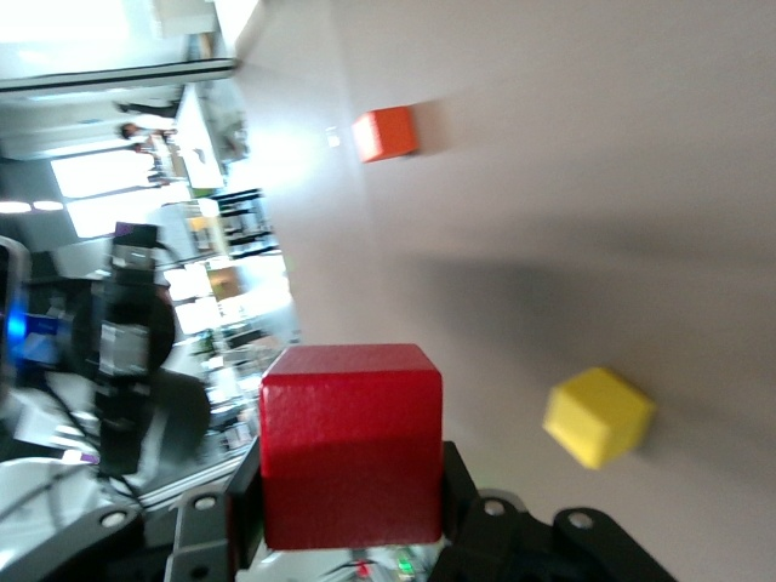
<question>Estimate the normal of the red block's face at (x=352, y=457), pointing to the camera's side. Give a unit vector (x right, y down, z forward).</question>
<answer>[0.03, 0.13, -0.99]</answer>
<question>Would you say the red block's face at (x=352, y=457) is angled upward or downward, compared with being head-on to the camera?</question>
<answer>Down.</answer>
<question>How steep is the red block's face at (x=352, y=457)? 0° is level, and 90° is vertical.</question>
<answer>67°.</answer>
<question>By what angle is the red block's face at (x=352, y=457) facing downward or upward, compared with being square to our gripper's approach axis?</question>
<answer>Down by 1°.</answer>
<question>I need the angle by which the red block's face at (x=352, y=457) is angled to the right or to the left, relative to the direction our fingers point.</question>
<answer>Right by 2°.</answer>
